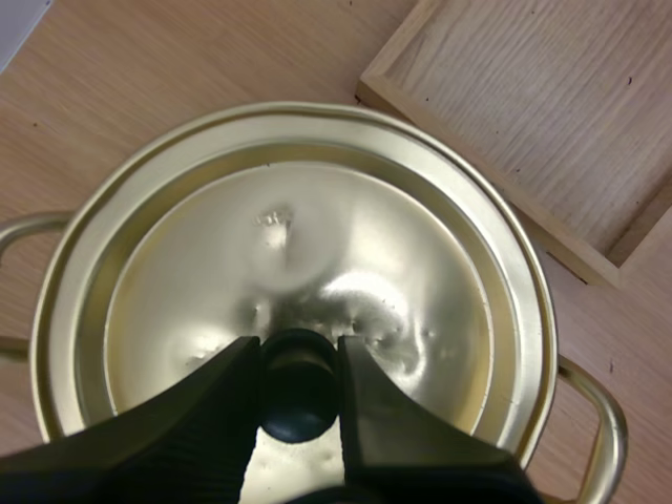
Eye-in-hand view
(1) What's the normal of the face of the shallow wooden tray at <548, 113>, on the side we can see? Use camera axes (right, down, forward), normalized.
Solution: x=0.01, y=0.08, z=-1.00
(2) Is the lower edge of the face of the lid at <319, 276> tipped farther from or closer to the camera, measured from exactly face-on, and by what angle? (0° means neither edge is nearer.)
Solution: farther from the camera by 8°
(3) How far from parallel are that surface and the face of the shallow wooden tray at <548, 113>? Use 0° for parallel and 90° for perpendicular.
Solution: 1°
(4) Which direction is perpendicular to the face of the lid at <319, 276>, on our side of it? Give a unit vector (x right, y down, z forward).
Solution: x=0.03, y=0.07, z=-1.00
